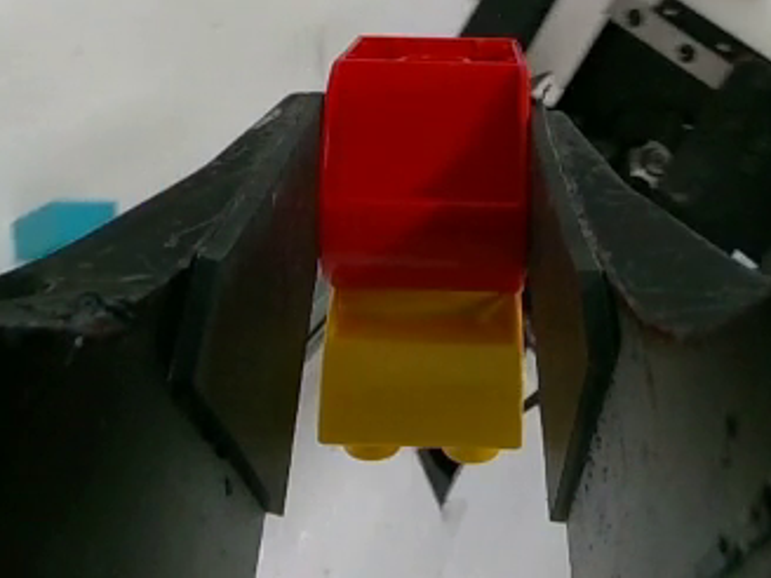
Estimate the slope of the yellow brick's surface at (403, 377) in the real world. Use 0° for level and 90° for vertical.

57 degrees

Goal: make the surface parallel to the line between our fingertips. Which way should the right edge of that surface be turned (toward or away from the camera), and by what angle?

turn it 1 degree away from the camera

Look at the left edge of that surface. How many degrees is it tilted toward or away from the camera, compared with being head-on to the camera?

5 degrees away from the camera

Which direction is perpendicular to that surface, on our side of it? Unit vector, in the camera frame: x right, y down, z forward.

x=-0.10, y=0.07, z=-0.99

